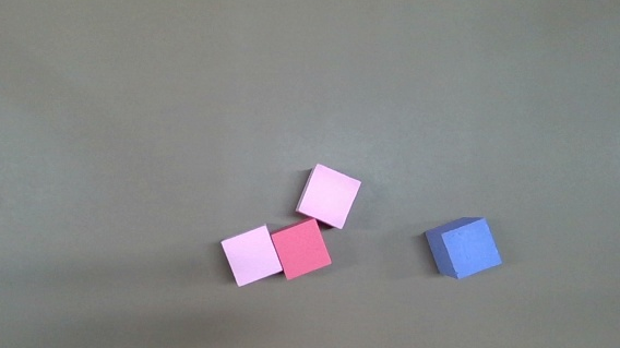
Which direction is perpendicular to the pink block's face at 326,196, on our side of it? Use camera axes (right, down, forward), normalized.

x=0.06, y=-0.07, z=-1.00

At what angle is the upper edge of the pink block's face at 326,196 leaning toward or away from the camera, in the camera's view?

Away by 1°

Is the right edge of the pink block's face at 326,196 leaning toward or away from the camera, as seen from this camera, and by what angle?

Away by 6°

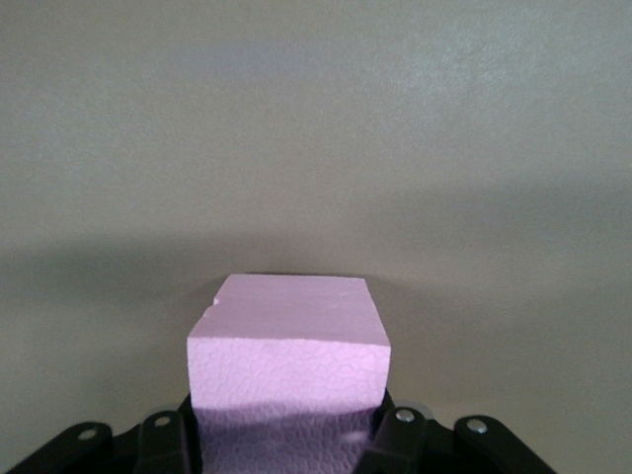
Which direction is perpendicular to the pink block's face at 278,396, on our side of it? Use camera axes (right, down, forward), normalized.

x=0.05, y=0.21, z=-0.98

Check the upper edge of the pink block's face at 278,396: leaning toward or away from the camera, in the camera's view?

Toward

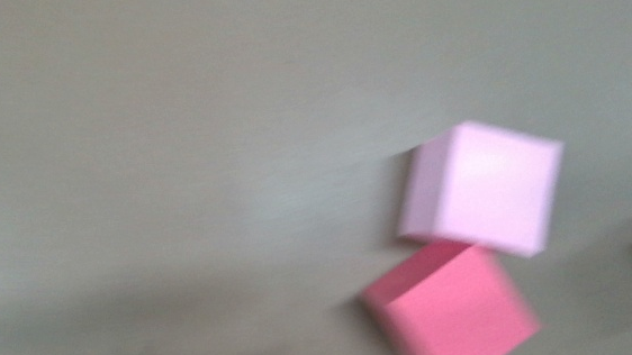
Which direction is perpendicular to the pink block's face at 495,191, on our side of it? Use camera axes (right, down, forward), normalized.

x=0.14, y=-0.13, z=-0.98

